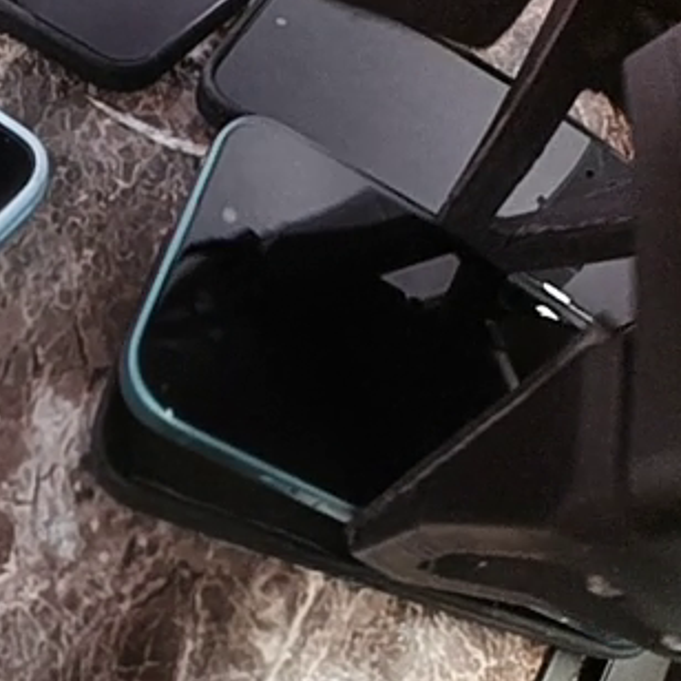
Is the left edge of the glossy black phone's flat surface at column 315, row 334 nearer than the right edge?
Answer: yes
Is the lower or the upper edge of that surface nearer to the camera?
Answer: lower
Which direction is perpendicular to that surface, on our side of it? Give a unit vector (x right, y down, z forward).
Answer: x=0.49, y=-0.37, z=-0.79
